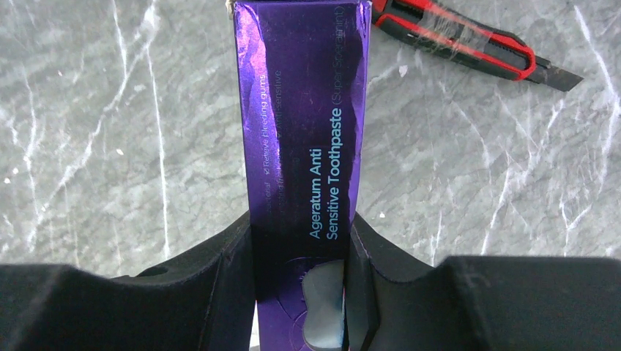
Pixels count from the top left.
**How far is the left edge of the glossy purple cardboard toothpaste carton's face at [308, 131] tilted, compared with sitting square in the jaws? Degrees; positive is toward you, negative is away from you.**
-3

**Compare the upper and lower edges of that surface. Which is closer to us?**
The upper edge

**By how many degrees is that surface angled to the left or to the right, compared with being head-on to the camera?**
To the left by 5°

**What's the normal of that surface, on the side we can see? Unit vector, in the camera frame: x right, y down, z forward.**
[-0.08, 0.31, -0.95]

